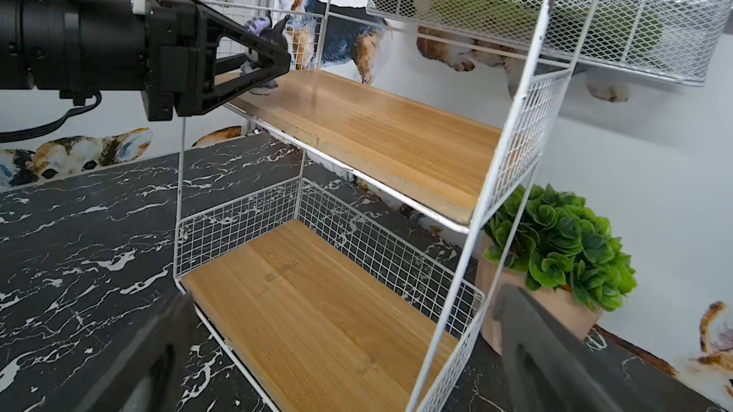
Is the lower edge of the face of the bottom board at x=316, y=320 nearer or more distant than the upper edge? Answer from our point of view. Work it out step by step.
Normal (right, down, forward): (0.19, -0.84, -0.51)
Result: nearer
